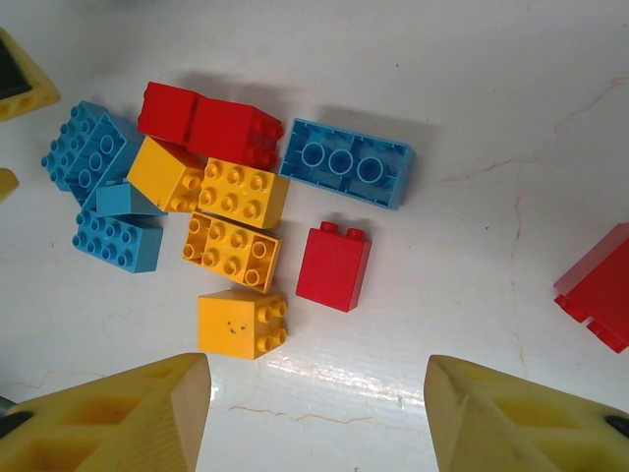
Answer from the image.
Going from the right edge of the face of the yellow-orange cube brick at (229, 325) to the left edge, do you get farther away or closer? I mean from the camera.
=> Farther away
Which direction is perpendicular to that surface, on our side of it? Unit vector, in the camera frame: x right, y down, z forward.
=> (-0.40, 0.00, -0.92)
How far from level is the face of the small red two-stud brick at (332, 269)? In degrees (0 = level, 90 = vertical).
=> 0°
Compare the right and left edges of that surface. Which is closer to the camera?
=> Right
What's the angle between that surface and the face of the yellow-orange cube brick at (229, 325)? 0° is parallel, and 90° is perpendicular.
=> 1°
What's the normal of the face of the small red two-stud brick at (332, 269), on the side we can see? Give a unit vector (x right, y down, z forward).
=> (-0.41, 0.00, -0.91)
